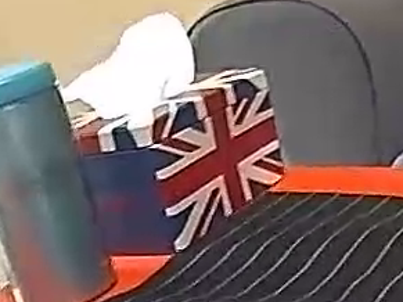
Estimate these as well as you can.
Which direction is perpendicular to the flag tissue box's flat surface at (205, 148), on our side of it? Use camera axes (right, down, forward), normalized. [0.83, -0.05, -0.55]
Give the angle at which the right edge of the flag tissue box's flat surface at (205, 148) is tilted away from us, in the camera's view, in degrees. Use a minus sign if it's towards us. 57
